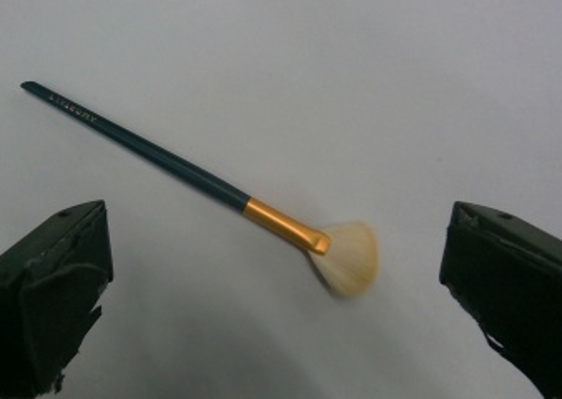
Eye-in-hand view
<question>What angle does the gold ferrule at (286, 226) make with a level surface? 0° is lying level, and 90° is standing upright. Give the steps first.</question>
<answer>Ends: right (327, 249); left (246, 205)
Axis, left to right (right, down, forward): x=0.88, y=0.47, z=0.00
Up: x=0.10, y=-0.14, z=-0.98
Result: 1 degree</answer>
